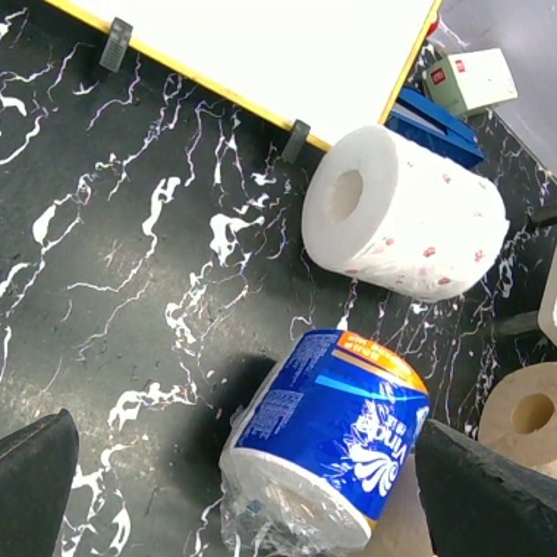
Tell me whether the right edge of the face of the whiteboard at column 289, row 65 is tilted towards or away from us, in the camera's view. away from us
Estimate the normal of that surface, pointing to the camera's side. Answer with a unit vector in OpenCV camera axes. x=0.46, y=0.24, z=-0.86
